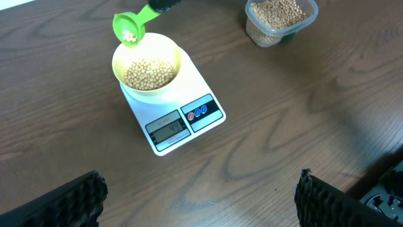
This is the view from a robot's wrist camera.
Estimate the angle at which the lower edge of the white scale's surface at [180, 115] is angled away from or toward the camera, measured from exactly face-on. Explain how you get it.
Normal (right, down, forward): x=0.14, y=-0.30, z=-0.94
Result: Toward by 17 degrees.
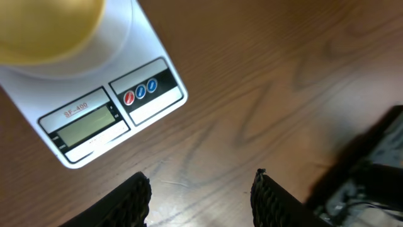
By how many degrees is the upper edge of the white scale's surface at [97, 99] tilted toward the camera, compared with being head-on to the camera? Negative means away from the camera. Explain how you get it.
Normal (right, down, forward): x=0.40, y=0.06, z=-0.92
Result: 0
